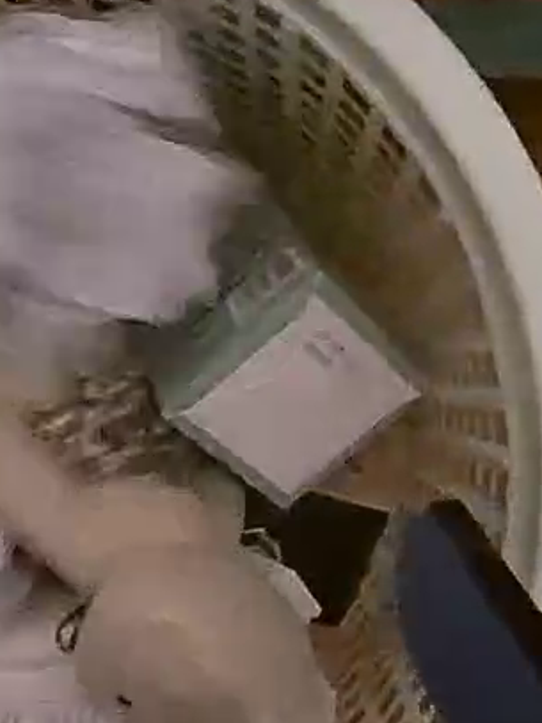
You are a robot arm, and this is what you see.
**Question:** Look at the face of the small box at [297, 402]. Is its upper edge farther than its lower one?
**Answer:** No

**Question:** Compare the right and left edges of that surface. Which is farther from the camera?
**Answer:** The right edge

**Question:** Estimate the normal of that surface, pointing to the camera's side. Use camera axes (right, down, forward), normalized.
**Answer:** x=0.31, y=0.53, z=-0.79

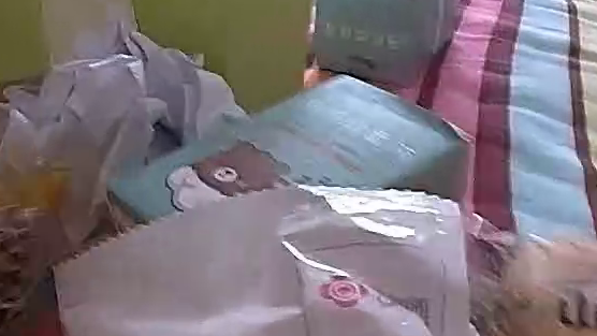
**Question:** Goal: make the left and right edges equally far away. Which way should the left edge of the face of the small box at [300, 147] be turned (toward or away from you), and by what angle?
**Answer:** Turn it away from me by 8 degrees

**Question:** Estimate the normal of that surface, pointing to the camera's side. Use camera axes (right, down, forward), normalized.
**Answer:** x=0.07, y=-0.81, z=-0.58

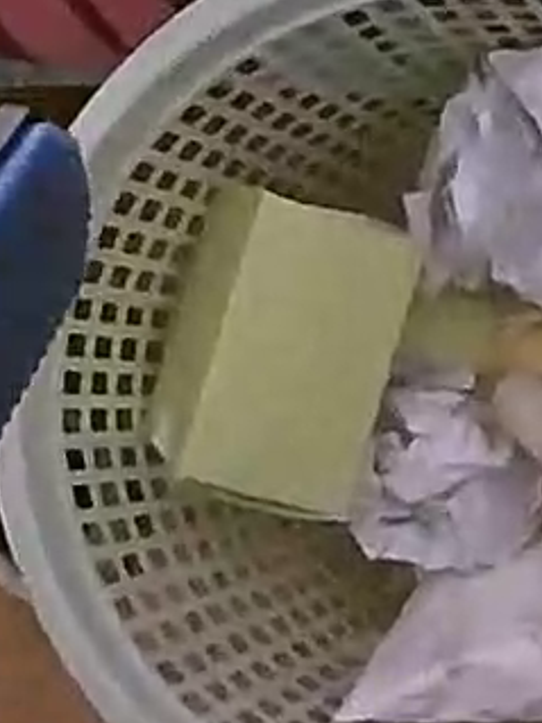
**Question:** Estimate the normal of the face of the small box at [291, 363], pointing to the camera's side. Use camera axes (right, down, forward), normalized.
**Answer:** x=0.18, y=0.17, z=-0.97

